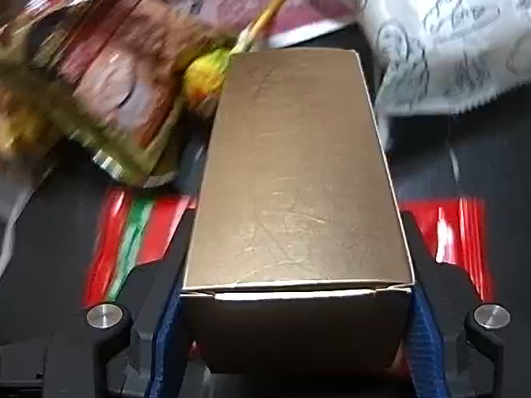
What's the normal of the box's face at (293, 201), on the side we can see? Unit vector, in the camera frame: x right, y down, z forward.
x=-0.07, y=-0.69, z=-0.72
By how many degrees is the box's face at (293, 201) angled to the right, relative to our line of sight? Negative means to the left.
-3
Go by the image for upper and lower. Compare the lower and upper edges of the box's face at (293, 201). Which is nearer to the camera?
The lower edge.
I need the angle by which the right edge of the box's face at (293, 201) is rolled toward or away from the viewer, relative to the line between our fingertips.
2° toward the viewer.
